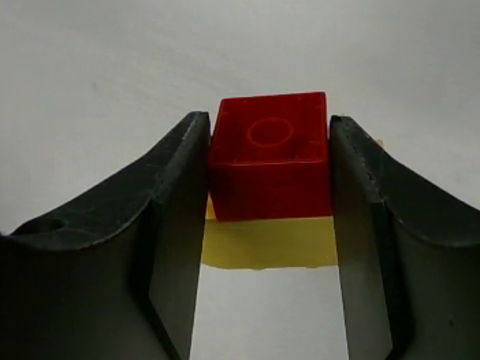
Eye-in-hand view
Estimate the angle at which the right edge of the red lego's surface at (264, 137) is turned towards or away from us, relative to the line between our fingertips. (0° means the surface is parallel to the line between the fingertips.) 6° towards
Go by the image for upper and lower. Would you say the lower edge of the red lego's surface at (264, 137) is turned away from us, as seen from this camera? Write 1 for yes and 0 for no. 0
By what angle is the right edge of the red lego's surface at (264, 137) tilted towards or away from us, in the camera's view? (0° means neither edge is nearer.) 11° towards
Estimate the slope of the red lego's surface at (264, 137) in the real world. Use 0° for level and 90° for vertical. 51°
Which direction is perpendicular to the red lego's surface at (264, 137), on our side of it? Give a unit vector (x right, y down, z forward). x=-0.15, y=-0.70, z=-0.70
